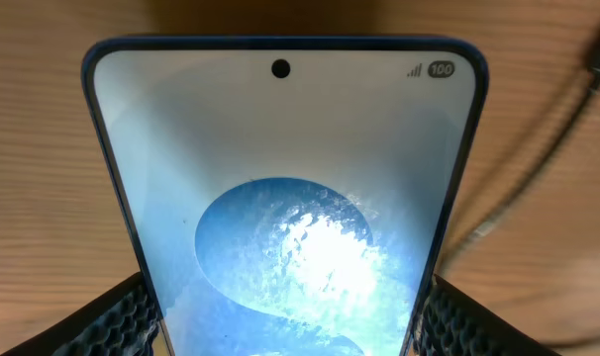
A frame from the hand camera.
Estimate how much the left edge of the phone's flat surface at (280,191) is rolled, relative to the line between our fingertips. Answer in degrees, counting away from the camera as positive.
0

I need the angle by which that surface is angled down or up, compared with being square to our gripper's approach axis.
2 deg down.

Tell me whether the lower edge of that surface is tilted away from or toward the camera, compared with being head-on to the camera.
Away.

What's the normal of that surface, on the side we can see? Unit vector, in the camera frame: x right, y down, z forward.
(0.02, 0.47, -0.88)

